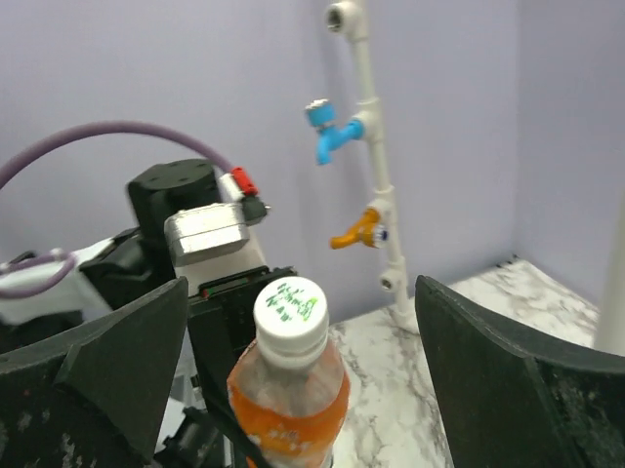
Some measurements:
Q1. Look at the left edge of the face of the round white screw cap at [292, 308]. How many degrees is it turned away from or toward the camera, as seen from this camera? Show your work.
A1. Normal (right, down, forward): x=-0.05, y=-0.73, z=-0.68
Result: Away from the camera by 6 degrees.

